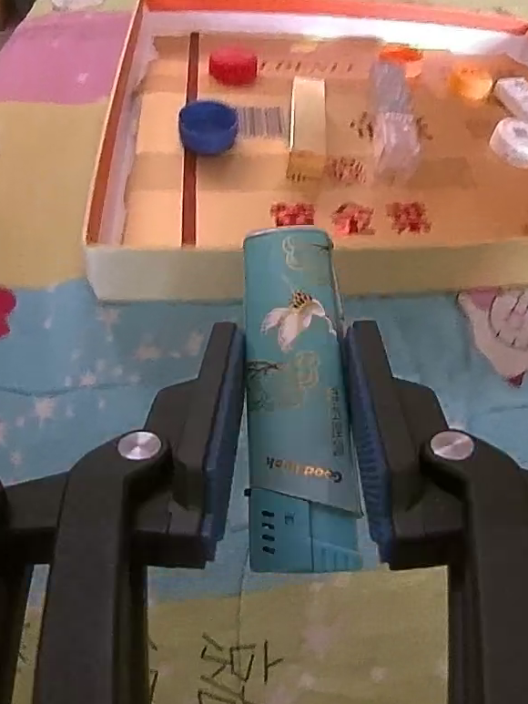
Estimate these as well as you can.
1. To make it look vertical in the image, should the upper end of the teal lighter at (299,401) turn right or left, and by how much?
Turn it 4° right.
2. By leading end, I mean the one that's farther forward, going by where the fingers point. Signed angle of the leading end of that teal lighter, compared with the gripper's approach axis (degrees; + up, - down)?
36
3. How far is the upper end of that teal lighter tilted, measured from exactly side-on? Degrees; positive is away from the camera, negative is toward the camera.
19
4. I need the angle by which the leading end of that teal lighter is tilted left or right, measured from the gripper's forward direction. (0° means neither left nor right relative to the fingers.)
4° left.
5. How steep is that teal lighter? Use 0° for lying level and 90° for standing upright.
8°.
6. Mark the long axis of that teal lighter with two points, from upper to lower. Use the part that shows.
(287,227) and (311,572)
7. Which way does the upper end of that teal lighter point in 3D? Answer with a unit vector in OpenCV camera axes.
[-0.03, -0.93, 0.38]
